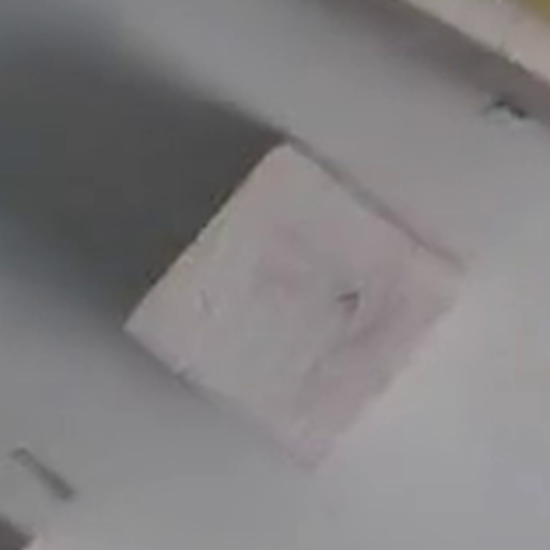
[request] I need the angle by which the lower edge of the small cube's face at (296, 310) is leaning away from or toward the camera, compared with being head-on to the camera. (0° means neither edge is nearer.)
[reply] Away by 3°.
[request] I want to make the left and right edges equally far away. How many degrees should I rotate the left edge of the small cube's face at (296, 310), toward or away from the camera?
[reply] Turn it toward the camera by 3°.
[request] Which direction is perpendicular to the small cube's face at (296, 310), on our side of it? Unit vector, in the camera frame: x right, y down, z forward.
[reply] x=-0.06, y=0.04, z=-1.00
